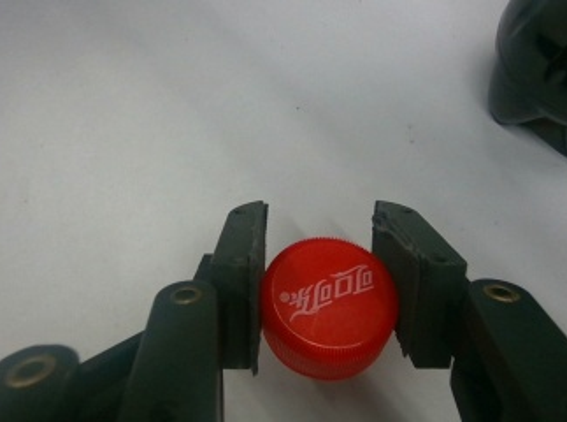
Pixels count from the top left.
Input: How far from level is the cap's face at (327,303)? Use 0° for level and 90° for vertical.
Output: 14°
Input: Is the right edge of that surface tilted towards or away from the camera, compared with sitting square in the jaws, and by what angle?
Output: towards by 1°
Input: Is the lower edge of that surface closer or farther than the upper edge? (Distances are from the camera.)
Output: closer
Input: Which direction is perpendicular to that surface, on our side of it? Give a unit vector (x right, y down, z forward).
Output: x=-0.01, y=-0.59, z=-0.81
